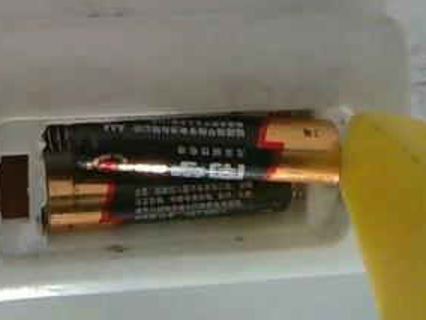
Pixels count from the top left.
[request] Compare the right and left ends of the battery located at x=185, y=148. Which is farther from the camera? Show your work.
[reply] Ends: right x=340, y=147; left x=42, y=148
Axis, left to right (right, down, forward): (0.98, -0.03, 0.19)
Result: Right
